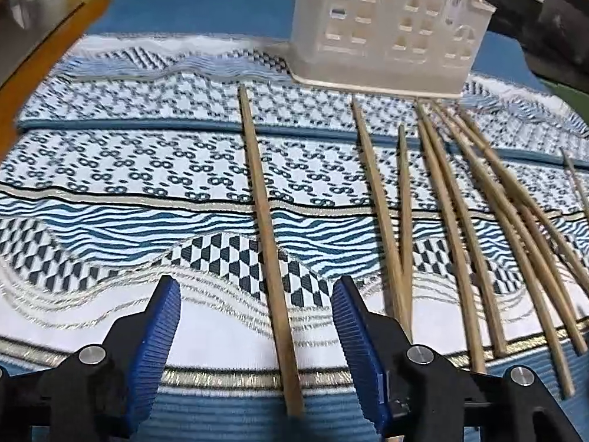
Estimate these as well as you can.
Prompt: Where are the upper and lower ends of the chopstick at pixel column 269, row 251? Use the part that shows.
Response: column 241, row 85 and column 296, row 416

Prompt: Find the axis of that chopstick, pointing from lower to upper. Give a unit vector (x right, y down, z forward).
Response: x=-0.18, y=-0.80, z=0.58

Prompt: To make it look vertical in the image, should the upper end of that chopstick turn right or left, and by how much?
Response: turn it 9 deg right

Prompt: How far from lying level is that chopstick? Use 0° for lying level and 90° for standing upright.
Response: 1 deg

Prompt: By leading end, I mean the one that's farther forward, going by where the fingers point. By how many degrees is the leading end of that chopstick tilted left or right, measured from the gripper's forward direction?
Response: 8 deg left

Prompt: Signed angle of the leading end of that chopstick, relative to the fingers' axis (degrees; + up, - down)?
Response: 33

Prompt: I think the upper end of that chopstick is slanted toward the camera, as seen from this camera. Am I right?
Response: no

